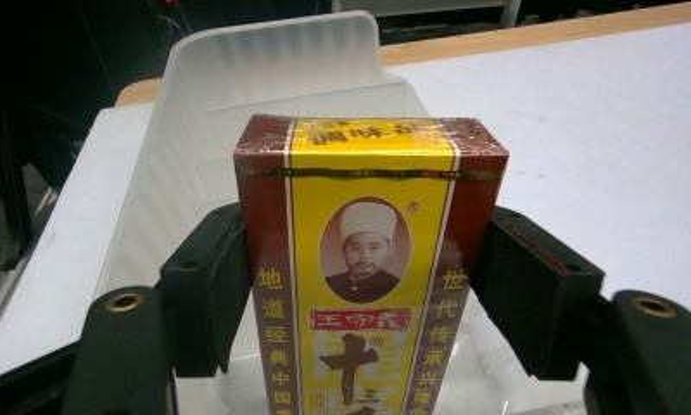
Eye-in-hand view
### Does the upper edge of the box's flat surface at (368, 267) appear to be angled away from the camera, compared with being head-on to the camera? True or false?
false

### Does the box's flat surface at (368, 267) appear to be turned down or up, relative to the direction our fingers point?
down

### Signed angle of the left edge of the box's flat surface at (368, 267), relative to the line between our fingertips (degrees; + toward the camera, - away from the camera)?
0

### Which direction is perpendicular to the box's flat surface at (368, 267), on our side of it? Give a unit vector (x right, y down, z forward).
[0.05, 0.44, -0.89]

